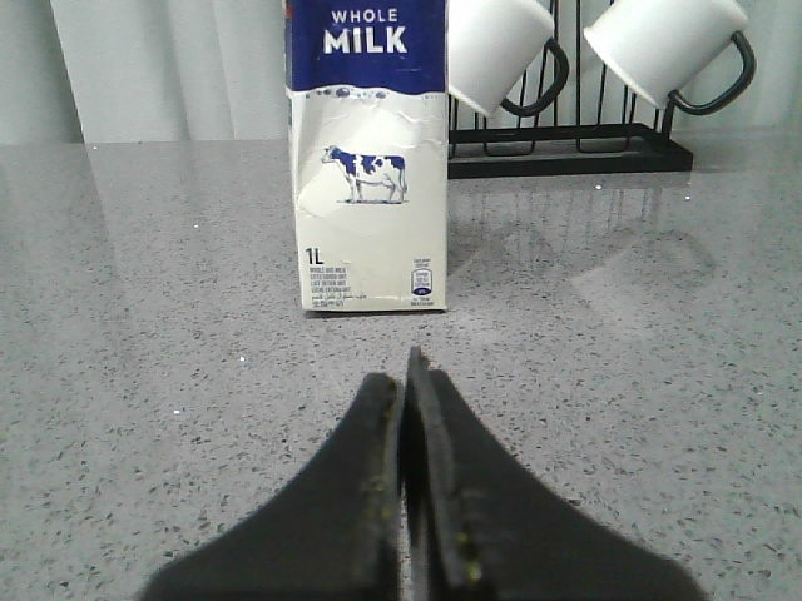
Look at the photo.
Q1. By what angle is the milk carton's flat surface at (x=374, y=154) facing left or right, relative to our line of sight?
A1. left by 7°

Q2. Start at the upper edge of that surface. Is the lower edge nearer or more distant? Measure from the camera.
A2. more distant

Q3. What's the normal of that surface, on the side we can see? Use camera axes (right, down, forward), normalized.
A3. (-0.08, 0.42, -0.91)

